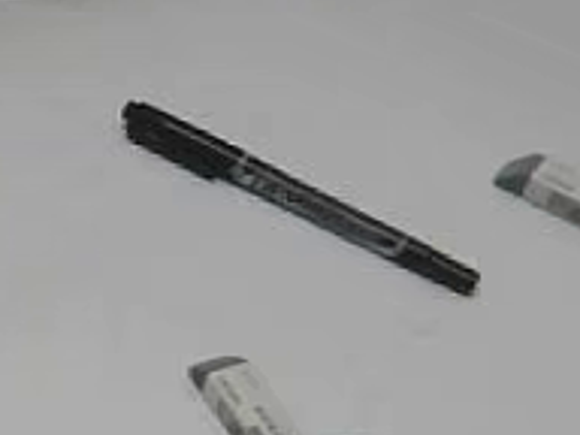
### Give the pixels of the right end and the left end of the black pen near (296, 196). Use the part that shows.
(477, 283) and (122, 113)

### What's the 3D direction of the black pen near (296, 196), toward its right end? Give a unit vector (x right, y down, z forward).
x=0.87, y=0.45, z=-0.19

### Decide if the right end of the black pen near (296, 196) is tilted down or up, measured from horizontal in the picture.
Down.

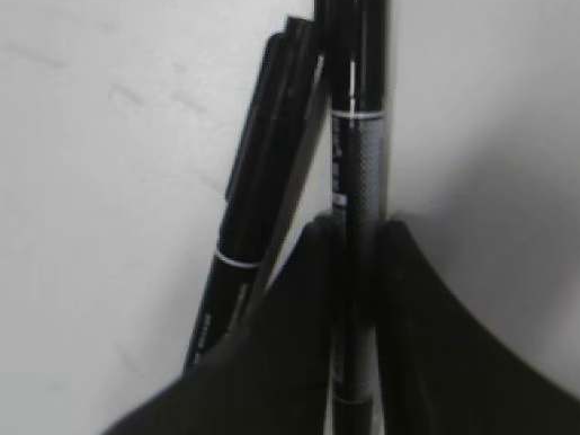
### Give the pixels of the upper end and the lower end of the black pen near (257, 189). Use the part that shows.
(302, 19) and (206, 374)

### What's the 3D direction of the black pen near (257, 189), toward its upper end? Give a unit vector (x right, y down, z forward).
x=0.25, y=-0.89, z=-0.39

